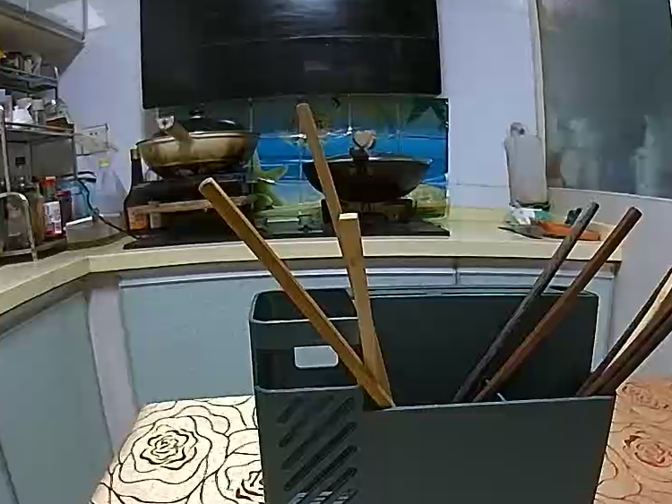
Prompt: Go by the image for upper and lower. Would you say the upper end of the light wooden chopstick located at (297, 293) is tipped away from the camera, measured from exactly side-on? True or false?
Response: False.

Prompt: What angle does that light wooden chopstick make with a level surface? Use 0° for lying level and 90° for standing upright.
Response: 53°.

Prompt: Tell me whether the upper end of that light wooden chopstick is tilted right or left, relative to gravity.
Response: Left.

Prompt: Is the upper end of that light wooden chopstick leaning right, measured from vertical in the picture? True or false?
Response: False.

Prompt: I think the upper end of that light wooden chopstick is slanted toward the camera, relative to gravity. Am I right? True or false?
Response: True.

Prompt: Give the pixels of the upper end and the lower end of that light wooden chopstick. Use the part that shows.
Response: (203, 181) and (388, 408)

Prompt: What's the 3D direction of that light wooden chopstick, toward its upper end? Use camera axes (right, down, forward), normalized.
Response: x=-0.53, y=-0.73, z=-0.43

